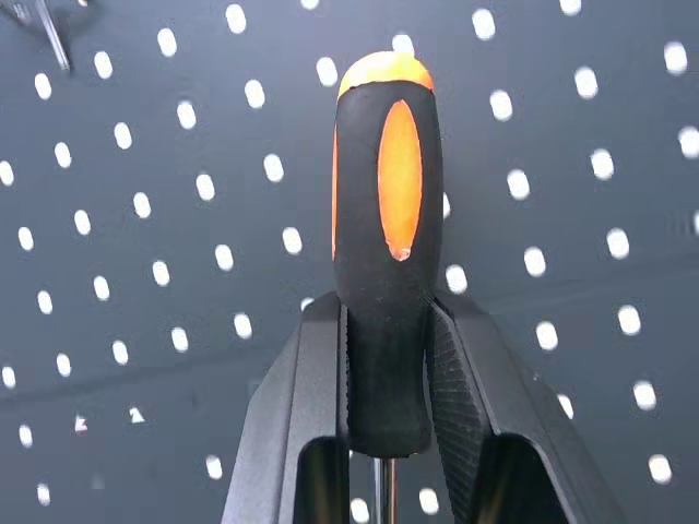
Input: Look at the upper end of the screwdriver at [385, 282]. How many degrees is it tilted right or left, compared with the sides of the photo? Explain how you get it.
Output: Ends: upper [385, 51]; lower [384, 523]
Result: 0 degrees
